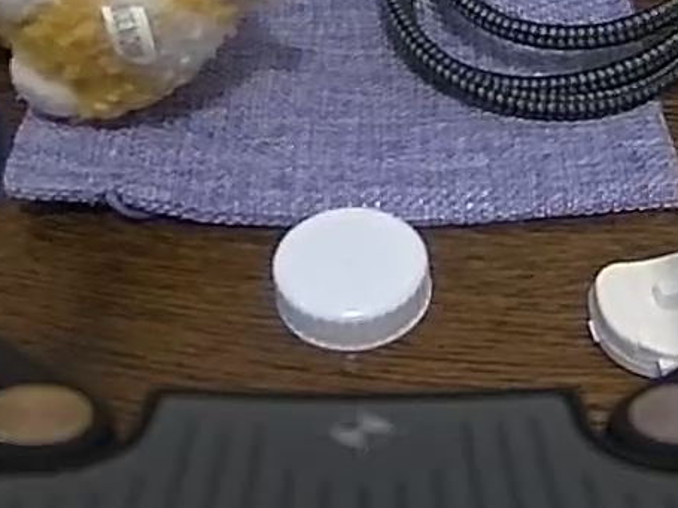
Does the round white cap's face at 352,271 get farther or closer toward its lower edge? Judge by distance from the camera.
closer
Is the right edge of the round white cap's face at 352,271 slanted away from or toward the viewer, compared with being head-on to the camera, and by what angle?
4 degrees toward the viewer
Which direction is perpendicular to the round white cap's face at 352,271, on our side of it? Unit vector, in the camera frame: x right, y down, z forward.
x=-0.06, y=-0.61, z=-0.79
